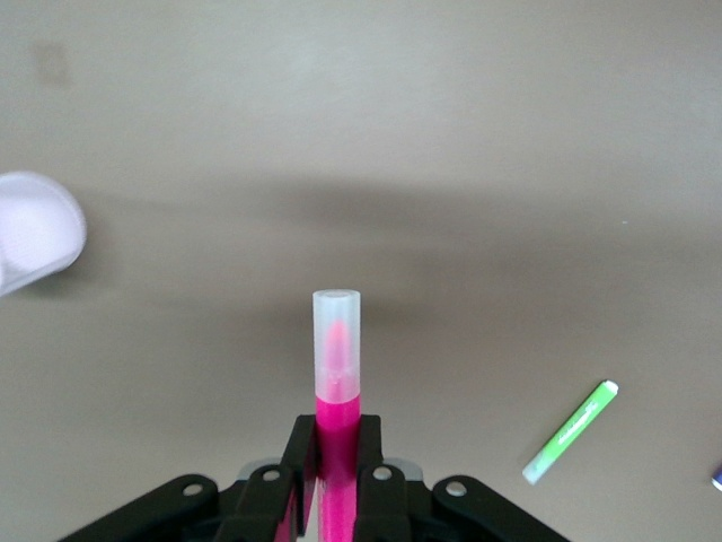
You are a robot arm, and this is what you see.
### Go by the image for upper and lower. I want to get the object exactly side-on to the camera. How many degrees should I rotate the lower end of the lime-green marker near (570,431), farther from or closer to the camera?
Turn it closer to the camera by 16 deg.

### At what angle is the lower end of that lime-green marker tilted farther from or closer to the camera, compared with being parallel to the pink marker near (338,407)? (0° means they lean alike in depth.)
Closer to the camera by 6 deg.

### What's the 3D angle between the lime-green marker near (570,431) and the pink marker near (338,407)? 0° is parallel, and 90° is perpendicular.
33 deg.

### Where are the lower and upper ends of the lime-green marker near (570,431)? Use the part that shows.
(526,479) and (615,382)

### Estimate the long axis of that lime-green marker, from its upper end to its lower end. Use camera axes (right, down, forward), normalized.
[-0.52, 0.81, 0.27]

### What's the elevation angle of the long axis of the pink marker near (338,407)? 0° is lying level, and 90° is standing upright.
14 deg.

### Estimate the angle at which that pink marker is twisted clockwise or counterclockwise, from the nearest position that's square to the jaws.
Clockwise by 3 deg.

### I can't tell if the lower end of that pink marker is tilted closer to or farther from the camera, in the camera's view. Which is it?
Farther from the camera.

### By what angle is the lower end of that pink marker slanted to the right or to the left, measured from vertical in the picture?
To the left by 1 deg.

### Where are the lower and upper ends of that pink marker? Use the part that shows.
(336,541) and (341,290)

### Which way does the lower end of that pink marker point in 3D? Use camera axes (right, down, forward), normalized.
[-0.02, 1.00, 0.07]

